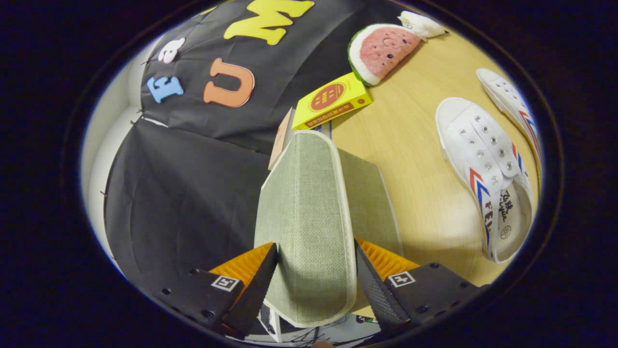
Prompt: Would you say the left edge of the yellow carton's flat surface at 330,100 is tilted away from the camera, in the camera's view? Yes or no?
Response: Yes

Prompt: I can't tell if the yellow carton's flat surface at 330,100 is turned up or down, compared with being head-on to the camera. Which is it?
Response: Up

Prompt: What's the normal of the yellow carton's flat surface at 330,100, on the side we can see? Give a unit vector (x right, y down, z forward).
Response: x=-0.67, y=-0.31, z=-0.68

